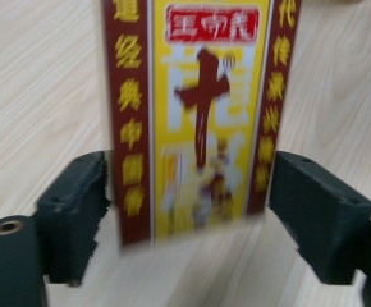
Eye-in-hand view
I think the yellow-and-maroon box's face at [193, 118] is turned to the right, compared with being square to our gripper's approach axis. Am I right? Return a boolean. True
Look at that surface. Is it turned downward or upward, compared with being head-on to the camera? Down.
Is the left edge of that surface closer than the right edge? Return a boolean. True
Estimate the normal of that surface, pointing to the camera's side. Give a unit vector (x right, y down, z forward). x=0.30, y=0.28, z=-0.91
